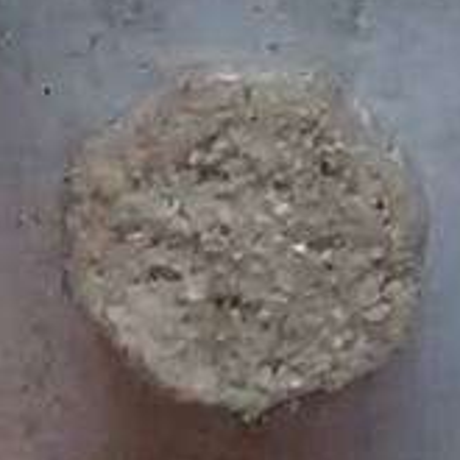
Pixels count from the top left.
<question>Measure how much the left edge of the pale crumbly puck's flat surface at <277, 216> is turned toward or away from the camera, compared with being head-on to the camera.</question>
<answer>Away by 3°</answer>
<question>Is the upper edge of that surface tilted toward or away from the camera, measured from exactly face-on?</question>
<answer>Toward</answer>
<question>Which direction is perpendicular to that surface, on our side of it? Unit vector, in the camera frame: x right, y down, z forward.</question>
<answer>x=-0.07, y=0.18, z=-0.98</answer>
